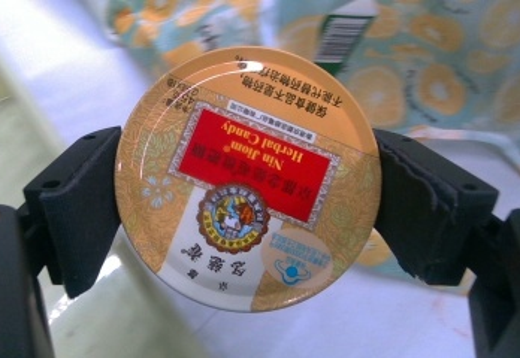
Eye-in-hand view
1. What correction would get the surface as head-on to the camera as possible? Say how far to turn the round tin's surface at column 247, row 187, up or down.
turn it 2° down
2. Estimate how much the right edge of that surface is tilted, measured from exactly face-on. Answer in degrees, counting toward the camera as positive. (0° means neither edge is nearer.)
-5
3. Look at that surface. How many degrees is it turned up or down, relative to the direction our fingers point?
21° up
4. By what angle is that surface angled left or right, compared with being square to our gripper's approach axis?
0°
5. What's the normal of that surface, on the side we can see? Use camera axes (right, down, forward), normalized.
[0.12, -0.06, -0.99]
